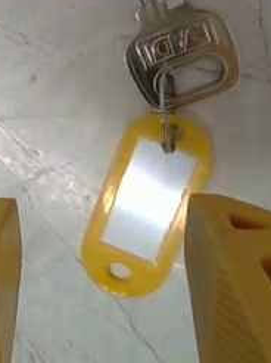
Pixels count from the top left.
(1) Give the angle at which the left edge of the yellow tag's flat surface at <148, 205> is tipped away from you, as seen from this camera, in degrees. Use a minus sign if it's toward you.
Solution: 7
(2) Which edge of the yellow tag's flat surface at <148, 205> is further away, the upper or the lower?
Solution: Lower
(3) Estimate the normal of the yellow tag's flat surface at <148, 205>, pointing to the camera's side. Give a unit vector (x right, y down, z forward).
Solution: (-0.13, 0.41, -0.90)
